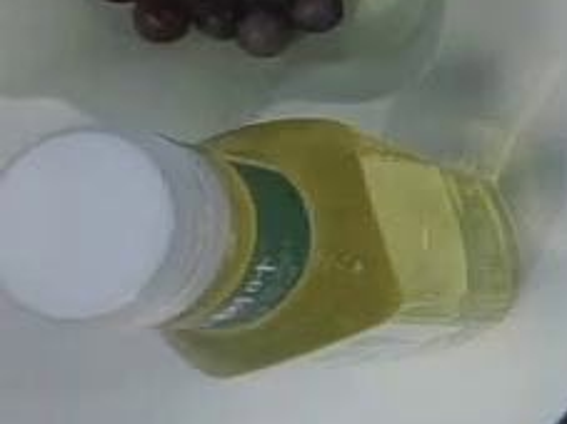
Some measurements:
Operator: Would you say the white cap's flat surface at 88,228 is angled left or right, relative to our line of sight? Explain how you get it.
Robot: Normal (right, down, forward): x=-0.38, y=-0.08, z=-0.92
Result: left
